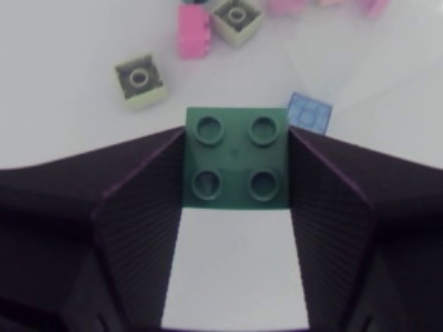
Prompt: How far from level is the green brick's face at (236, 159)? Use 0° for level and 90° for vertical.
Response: 19 deg

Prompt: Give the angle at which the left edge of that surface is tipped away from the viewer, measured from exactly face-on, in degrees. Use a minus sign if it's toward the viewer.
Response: 2

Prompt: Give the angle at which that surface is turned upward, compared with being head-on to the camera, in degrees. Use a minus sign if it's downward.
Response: -4

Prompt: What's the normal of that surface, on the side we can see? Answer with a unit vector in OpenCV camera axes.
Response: x=-0.07, y=0.08, z=-0.99

